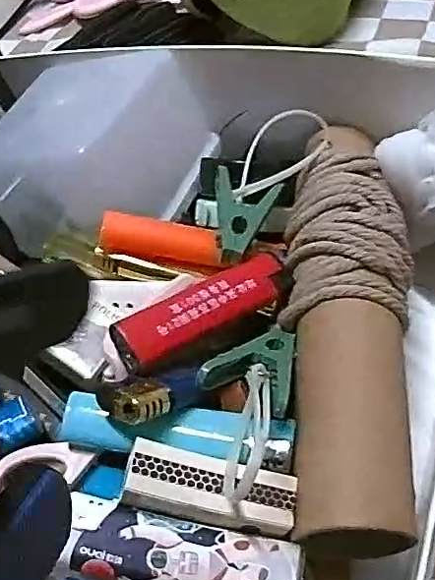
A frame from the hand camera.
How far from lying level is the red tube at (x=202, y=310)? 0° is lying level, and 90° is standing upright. 25 deg
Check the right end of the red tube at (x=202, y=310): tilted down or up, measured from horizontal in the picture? Up
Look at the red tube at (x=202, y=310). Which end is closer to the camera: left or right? The left end
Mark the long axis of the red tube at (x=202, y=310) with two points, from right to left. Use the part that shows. (x=284, y=267) and (x=120, y=353)
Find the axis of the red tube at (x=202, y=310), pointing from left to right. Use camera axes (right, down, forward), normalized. [0.73, -0.37, 0.57]
